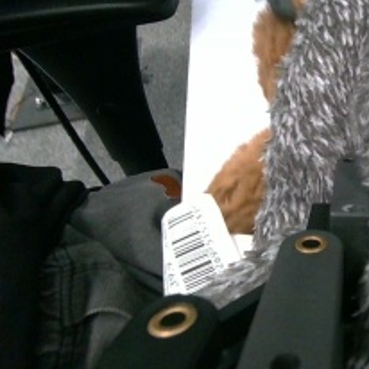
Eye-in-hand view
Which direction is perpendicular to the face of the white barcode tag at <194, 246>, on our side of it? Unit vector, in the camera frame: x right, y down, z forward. (-0.43, -0.48, -0.76)
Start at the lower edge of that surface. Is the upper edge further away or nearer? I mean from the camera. Further away
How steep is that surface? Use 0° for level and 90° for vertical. 2°
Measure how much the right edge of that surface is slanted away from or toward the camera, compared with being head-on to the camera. 27° toward the camera
